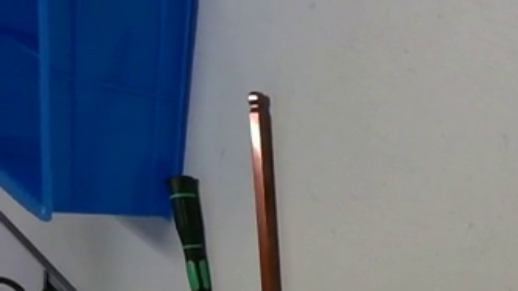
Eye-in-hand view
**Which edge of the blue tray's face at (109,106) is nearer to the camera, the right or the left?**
Left.

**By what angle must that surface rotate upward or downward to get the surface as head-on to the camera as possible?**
Turn it up by 13 degrees.

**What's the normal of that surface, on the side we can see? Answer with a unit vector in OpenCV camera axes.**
[0.54, 0.25, -0.80]

